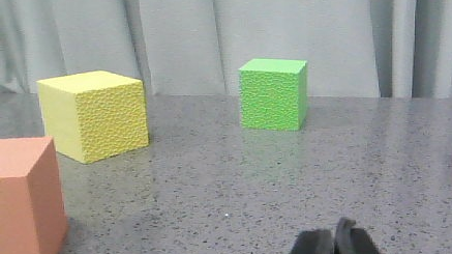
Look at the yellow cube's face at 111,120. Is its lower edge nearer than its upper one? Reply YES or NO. NO
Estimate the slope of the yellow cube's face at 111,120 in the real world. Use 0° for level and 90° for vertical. 90°.
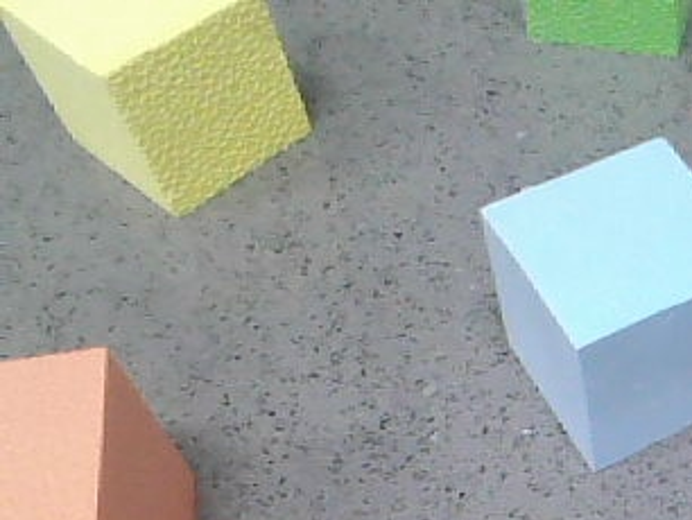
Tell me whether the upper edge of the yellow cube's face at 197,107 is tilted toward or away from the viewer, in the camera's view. Toward.
